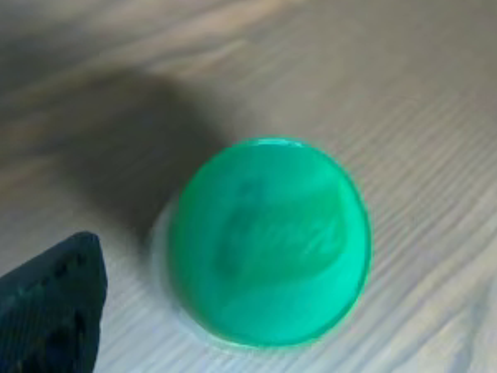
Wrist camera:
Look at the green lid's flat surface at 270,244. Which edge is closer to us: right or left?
left

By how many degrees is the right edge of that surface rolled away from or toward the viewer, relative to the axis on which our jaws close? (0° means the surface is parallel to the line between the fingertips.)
away by 20°

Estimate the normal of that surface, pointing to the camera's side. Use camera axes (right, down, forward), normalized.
[0.23, -0.18, -0.96]

